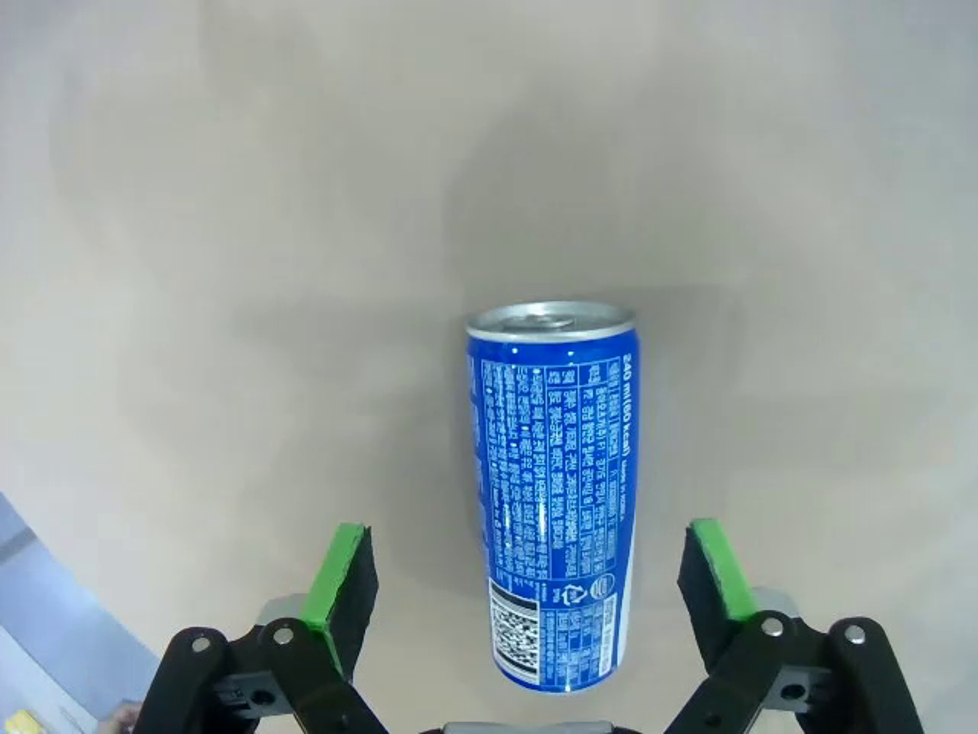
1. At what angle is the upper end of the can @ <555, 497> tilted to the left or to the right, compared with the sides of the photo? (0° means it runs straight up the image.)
0°
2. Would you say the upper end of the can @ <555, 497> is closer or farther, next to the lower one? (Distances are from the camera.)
closer
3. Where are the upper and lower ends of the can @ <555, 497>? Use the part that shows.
<551, 302> and <553, 692>
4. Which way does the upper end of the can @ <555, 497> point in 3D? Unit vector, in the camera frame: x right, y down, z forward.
x=-0.05, y=-0.97, z=-0.23
